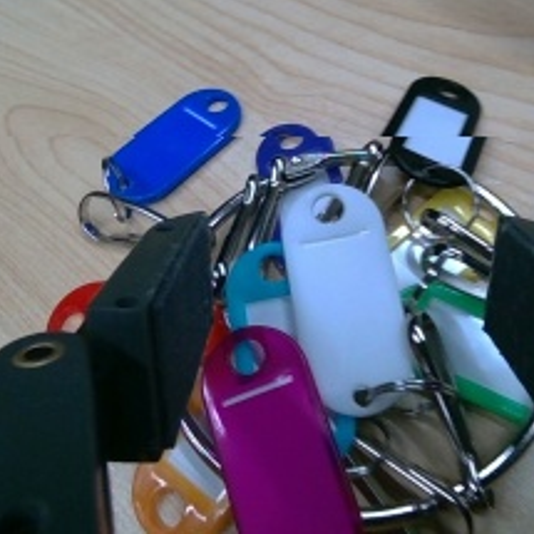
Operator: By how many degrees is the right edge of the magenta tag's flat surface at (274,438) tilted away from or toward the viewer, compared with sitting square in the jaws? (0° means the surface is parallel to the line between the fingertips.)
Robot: 5° toward the viewer
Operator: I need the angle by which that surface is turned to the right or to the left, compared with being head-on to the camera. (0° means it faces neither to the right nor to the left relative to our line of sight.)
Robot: 8° to the left
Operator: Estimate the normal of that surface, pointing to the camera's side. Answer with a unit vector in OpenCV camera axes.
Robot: x=-0.14, y=-0.41, z=-0.90
